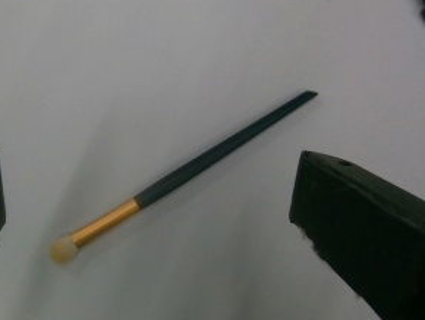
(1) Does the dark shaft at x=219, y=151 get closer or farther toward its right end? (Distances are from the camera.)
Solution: farther
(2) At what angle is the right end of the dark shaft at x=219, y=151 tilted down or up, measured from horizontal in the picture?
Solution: up by 32°
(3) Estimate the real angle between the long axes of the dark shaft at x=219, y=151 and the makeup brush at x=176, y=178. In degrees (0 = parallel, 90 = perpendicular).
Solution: 1°
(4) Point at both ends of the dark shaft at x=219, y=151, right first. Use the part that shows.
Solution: x=314, y=91 and x=137, y=203
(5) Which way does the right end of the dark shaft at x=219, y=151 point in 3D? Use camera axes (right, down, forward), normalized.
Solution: (0.80, -0.53, 0.28)
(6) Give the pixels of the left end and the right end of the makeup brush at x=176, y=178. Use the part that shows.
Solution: x=51, y=257 and x=314, y=91
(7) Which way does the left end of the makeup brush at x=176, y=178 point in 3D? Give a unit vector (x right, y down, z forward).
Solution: (-0.80, 0.53, -0.26)
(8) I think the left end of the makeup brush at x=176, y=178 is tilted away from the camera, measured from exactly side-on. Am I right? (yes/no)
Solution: no
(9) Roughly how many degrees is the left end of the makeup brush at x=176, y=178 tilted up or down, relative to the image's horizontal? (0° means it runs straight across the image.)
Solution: down by 32°
